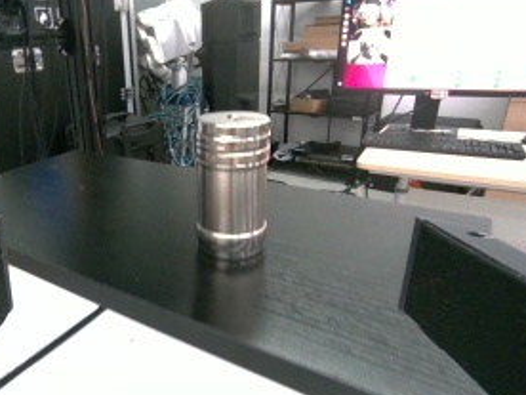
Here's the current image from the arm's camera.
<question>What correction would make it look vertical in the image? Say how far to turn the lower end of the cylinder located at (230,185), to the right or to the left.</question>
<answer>Turn it 1° to the right</answer>
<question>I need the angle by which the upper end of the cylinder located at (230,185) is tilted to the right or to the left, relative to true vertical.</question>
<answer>1° to the right</answer>
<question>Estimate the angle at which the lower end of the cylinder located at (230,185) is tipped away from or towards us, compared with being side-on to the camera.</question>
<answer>20° away from us</answer>
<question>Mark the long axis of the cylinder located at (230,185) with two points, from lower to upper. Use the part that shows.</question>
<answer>(228,259) and (232,111)</answer>
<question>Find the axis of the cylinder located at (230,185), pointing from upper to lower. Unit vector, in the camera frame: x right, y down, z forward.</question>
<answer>x=-0.05, y=0.93, z=0.36</answer>
